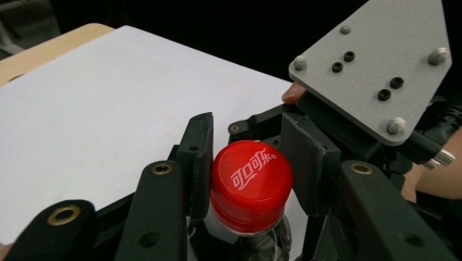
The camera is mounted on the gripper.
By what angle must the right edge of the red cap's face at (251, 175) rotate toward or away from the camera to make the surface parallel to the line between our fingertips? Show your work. Normal (right, down, forward): [0.05, -0.66, -0.75]
Line between the fingertips: [1.00, 0.00, 0.00]
Result: Turn it 3° toward the camera
